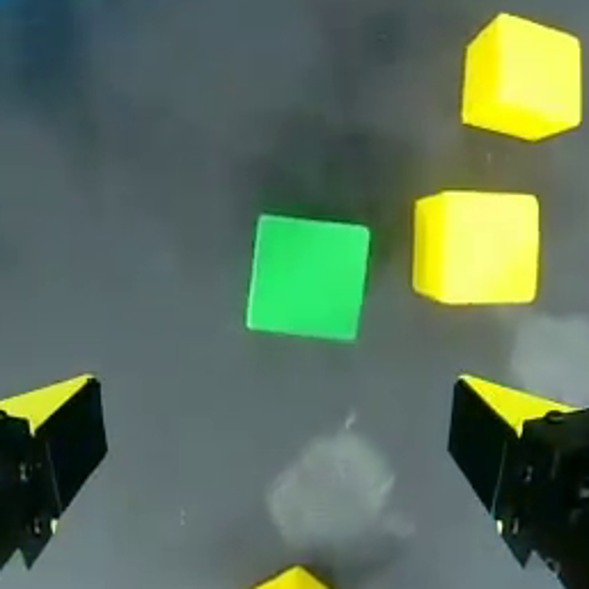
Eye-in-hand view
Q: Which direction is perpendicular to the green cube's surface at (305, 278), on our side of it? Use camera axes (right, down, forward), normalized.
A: (-0.02, 0.13, -0.99)
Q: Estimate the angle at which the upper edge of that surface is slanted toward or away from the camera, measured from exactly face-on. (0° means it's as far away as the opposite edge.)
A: toward by 5°
